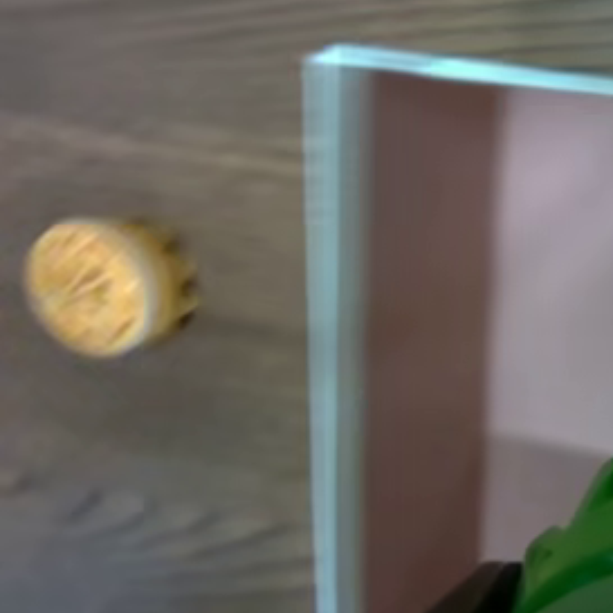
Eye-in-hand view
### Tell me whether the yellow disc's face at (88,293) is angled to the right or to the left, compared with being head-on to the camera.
to the left

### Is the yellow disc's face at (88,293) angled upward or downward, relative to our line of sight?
downward

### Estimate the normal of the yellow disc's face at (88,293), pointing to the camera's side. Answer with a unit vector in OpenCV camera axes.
x=-0.60, y=0.18, z=-0.78

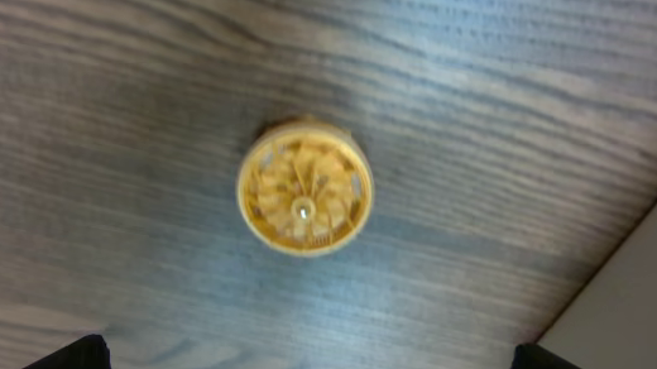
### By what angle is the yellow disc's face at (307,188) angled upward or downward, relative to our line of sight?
20 degrees downward

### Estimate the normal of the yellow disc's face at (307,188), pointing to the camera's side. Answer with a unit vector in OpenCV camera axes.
x=0.03, y=0.32, z=-0.95

